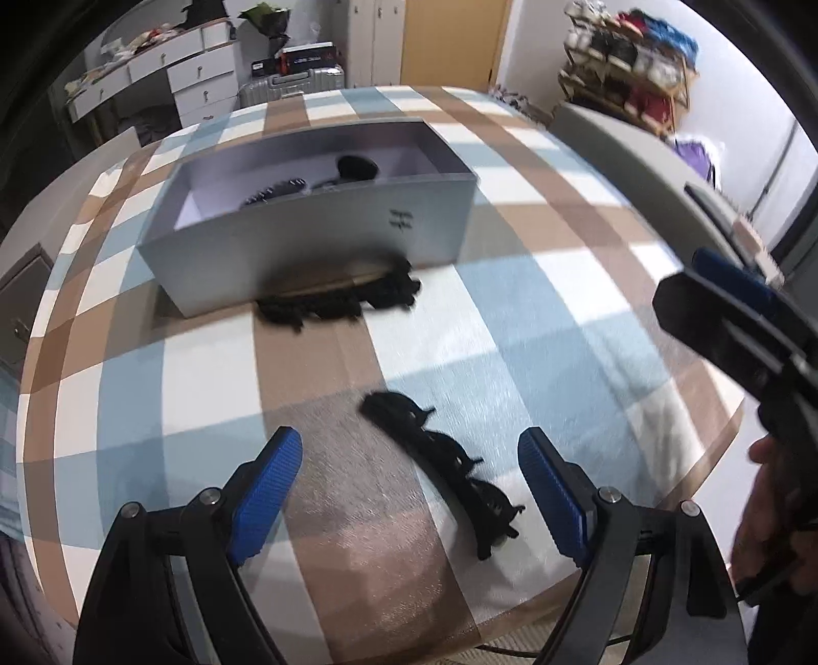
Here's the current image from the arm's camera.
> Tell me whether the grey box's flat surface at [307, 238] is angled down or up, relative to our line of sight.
Down
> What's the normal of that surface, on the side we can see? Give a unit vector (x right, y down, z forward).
x=0.28, y=0.82, z=-0.50
